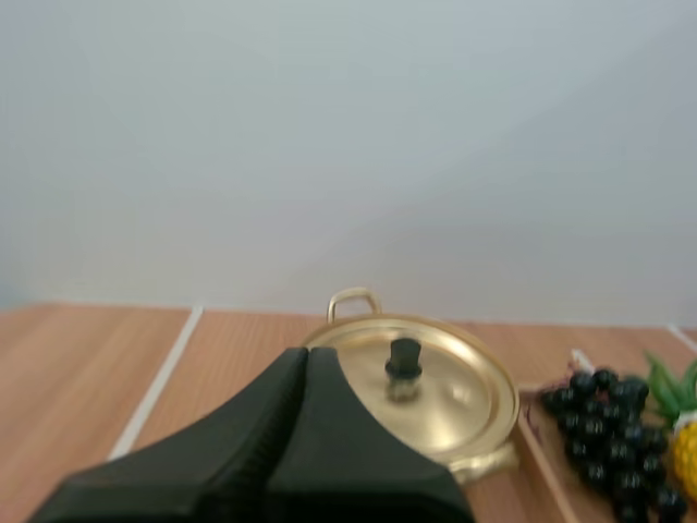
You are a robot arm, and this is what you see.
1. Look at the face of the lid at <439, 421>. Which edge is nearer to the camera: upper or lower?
lower
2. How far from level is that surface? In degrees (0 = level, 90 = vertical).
2°
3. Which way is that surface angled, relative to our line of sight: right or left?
right
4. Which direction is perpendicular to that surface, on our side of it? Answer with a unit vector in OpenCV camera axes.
[0.10, -0.91, -0.40]
